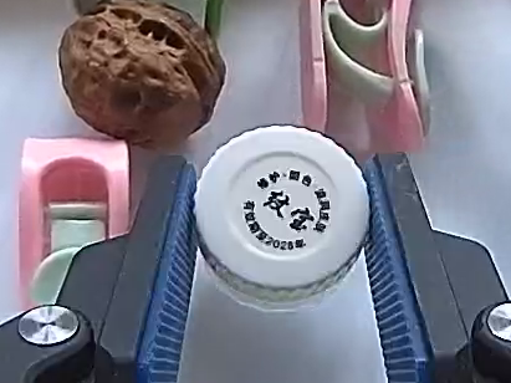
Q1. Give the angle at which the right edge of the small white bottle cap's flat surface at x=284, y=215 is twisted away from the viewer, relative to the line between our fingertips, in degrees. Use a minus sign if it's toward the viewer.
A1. 2

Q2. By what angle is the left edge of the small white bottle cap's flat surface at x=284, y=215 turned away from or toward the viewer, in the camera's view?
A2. toward by 3°

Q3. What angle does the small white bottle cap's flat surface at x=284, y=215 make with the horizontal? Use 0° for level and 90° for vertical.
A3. 6°

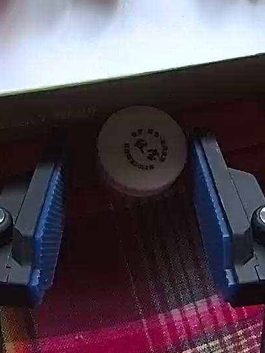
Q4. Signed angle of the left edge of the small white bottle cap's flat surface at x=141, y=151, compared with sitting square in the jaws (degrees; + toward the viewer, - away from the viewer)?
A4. 8

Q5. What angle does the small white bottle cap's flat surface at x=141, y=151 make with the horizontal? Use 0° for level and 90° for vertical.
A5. 2°

